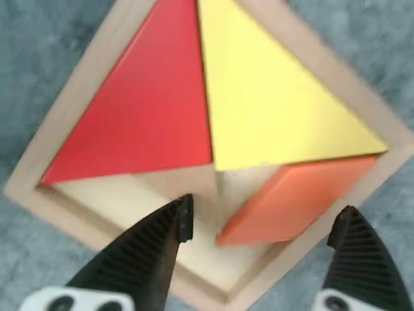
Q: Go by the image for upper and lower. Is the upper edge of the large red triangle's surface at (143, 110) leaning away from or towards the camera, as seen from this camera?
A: Towards the camera.
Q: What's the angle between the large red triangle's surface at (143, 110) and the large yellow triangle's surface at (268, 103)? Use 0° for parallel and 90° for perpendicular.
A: 2 degrees.
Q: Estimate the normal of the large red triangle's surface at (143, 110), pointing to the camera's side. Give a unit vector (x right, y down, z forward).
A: x=0.00, y=0.38, z=-0.92
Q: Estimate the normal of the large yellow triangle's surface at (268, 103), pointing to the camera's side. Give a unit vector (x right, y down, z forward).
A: x=0.03, y=0.37, z=-0.93
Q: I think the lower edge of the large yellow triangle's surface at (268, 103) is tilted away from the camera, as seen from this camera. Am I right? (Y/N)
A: Y
